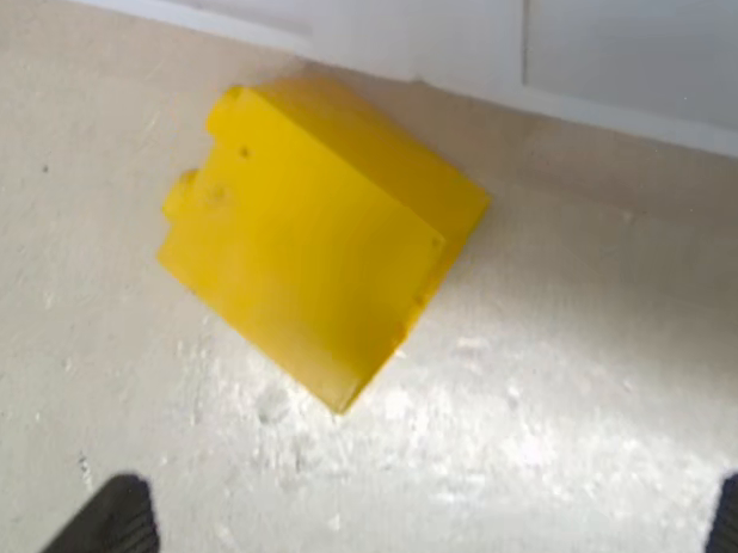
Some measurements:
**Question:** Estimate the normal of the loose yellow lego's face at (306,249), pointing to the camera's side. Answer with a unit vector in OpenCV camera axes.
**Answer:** x=-0.34, y=0.25, z=-0.91

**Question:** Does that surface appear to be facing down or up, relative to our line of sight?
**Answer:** down

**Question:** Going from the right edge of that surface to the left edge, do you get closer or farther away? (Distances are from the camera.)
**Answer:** farther away

